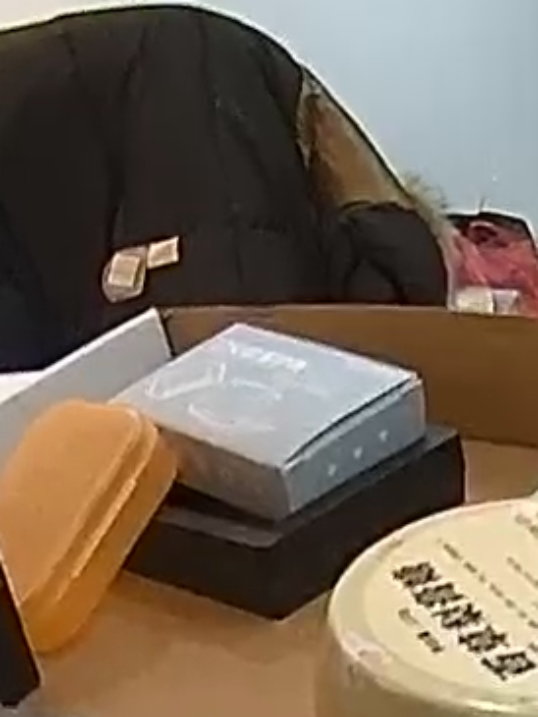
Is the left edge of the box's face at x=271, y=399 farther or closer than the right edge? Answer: farther
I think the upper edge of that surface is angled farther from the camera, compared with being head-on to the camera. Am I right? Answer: yes
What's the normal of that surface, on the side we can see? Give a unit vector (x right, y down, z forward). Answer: (-0.20, -0.85, -0.48)
